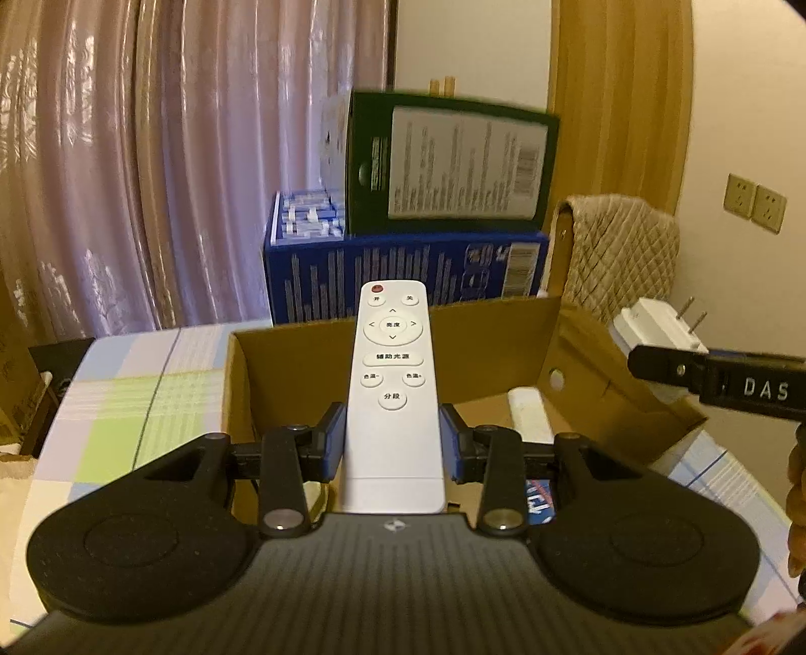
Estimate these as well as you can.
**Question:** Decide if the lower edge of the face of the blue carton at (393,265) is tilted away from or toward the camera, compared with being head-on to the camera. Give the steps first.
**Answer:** Normal (right, down, forward): x=0.28, y=0.52, z=-0.81
Result: Away

